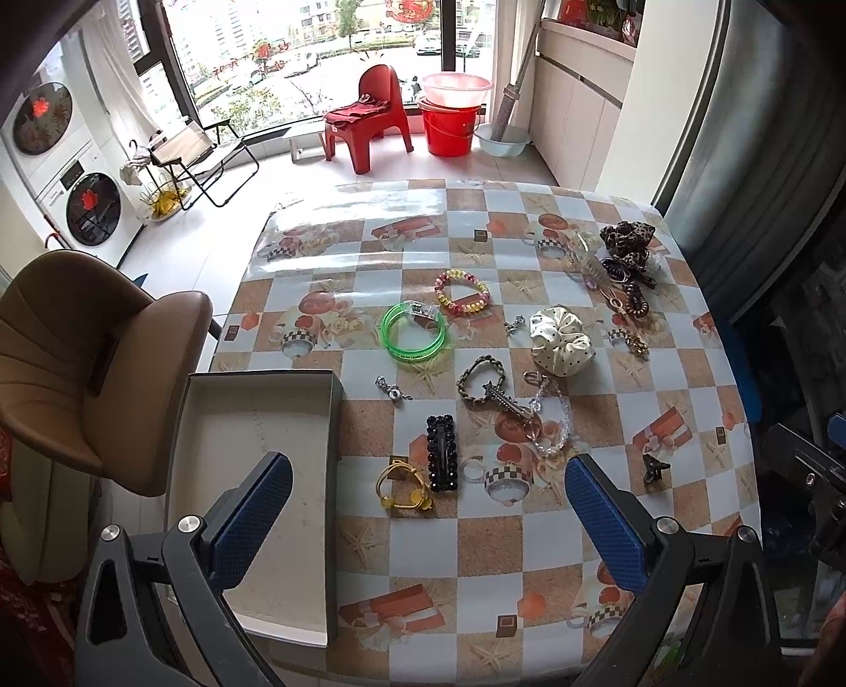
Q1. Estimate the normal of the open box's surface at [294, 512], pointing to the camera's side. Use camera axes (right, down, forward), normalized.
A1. [-0.03, -0.50, -0.87]

